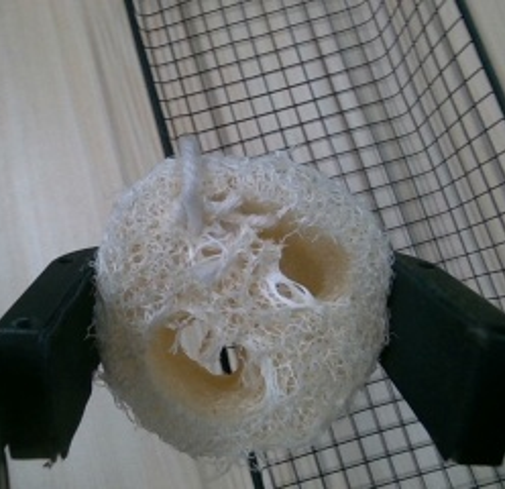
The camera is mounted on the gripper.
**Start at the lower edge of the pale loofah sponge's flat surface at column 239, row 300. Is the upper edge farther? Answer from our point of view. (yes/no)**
No.

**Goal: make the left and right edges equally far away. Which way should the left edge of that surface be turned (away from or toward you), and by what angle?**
Turn it 5° away from me.

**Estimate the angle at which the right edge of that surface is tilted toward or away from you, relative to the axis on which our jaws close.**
1° toward.

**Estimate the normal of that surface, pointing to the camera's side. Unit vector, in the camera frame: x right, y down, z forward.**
(0.12, 0.08, -0.99)

